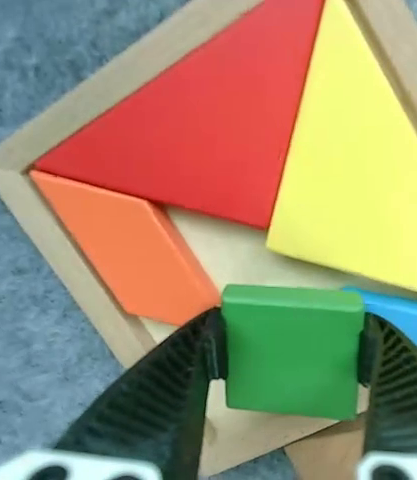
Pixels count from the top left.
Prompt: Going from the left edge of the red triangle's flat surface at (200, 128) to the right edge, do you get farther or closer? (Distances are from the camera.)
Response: Closer.

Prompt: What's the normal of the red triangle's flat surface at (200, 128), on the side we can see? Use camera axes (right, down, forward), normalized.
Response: x=-0.28, y=0.23, z=-0.93

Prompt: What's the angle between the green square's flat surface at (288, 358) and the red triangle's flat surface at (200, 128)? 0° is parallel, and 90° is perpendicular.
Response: 4 degrees.

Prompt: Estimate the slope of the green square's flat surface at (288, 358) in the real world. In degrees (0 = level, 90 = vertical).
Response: 3 degrees.

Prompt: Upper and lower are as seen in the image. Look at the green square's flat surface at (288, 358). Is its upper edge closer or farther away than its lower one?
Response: Closer.

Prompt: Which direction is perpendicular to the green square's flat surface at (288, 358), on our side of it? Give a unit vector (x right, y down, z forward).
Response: x=-0.27, y=0.29, z=-0.92

